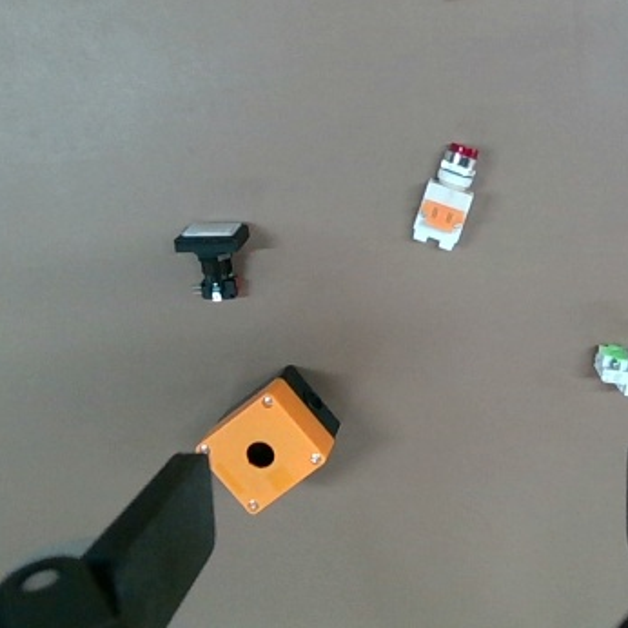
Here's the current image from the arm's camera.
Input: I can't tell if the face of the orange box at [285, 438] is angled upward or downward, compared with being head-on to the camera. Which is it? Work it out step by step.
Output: Normal (right, down, forward): x=-0.19, y=0.35, z=-0.92
Result: downward
